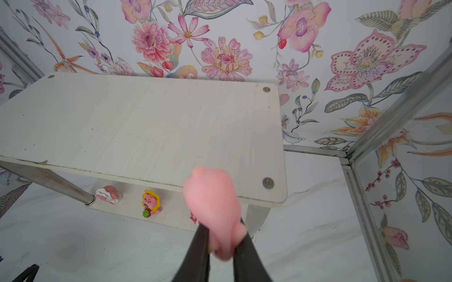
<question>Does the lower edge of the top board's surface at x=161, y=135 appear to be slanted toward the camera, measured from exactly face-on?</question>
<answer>yes</answer>
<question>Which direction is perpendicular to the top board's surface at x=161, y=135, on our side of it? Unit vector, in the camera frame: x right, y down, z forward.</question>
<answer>[-0.03, -0.61, -0.79]</answer>
